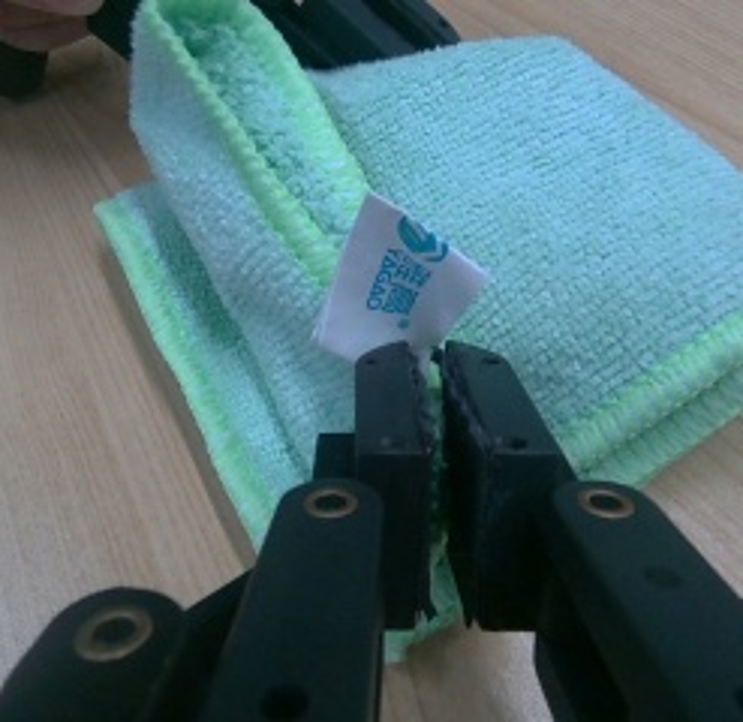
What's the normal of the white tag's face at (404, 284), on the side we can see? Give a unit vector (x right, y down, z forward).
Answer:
[-0.24, 0.61, -0.76]
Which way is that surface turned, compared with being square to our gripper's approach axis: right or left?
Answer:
Left.
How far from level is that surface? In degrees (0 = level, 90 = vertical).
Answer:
74 degrees.
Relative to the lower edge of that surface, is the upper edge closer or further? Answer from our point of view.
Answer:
Closer.
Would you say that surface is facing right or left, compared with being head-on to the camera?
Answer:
Left.
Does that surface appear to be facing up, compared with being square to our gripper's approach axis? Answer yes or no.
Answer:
No.
